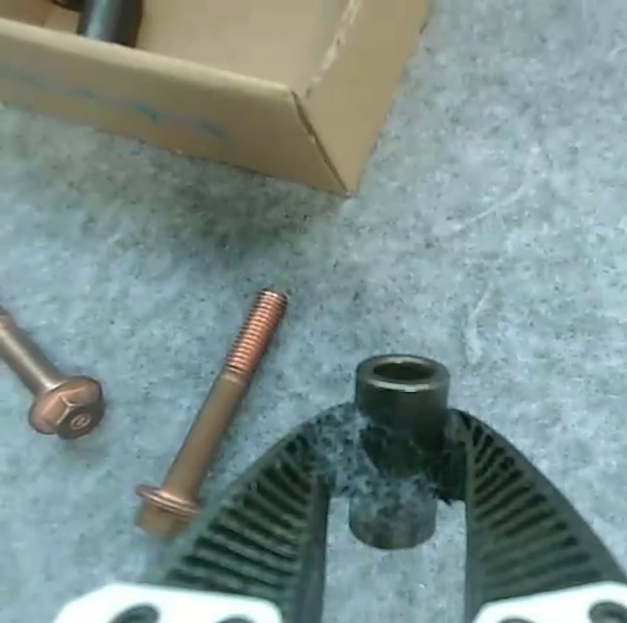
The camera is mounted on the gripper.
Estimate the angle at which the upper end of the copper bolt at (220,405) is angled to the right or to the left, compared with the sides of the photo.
26° right.
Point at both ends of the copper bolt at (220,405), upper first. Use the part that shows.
(277,291) and (157,534)
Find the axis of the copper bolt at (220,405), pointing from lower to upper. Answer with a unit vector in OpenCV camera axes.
x=0.41, y=-0.89, z=0.21
